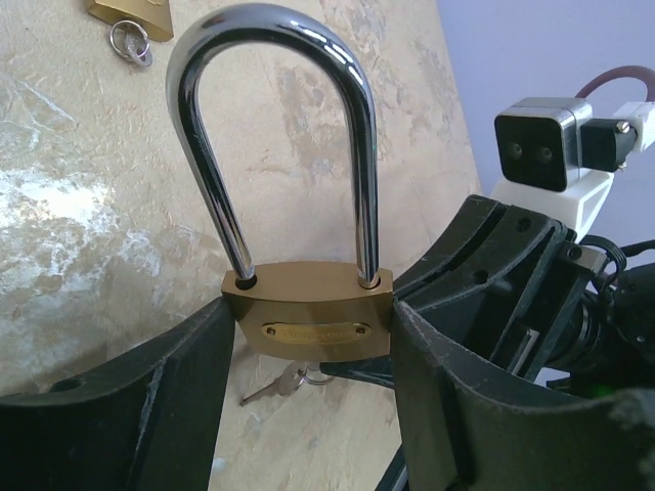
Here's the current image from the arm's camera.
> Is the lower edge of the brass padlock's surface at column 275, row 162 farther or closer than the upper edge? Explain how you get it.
Normal (right, down, forward): [0.78, -0.14, -0.61]
Result: Closer.
